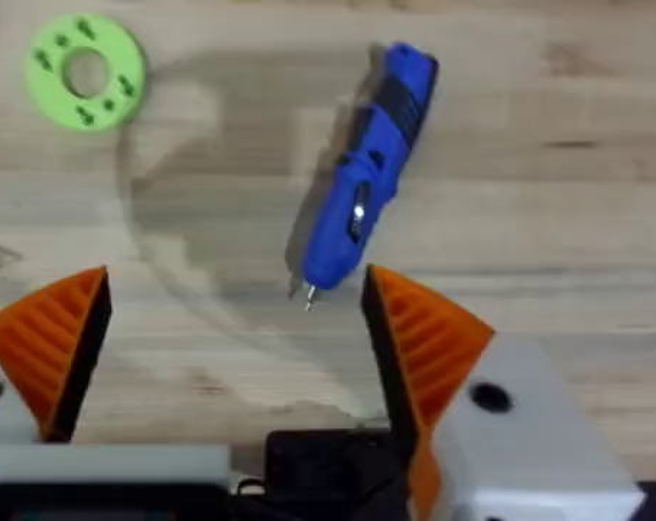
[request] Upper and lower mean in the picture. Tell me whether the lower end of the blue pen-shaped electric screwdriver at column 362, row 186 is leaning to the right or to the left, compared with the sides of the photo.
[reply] left
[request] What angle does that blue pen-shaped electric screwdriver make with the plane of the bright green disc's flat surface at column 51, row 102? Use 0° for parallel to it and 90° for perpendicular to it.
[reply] 3 degrees
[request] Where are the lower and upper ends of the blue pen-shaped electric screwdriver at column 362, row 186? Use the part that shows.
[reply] column 307, row 309 and column 423, row 50
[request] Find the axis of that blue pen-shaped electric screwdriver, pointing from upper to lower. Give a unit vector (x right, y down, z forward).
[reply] [-0.40, 0.91, 0.08]
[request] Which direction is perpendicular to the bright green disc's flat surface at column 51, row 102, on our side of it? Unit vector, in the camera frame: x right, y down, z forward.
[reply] [0.26, 0.24, -0.93]
